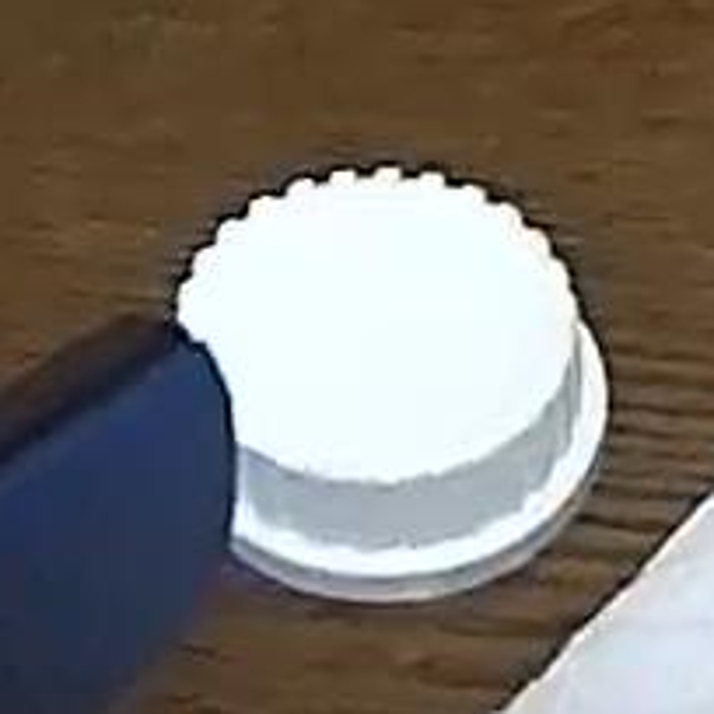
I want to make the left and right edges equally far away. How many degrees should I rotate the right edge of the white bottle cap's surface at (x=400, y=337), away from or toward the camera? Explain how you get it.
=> Normal (right, down, forward): (-0.05, -0.63, -0.78)
Result: turn it away from the camera by 3 degrees
